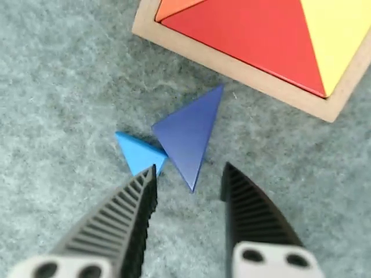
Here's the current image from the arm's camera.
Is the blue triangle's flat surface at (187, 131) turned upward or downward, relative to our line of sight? down
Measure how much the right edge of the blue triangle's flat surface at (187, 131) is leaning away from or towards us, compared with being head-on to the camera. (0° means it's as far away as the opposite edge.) 5 degrees towards
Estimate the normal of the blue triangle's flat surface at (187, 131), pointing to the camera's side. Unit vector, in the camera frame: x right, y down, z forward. [-0.09, 0.24, -0.97]
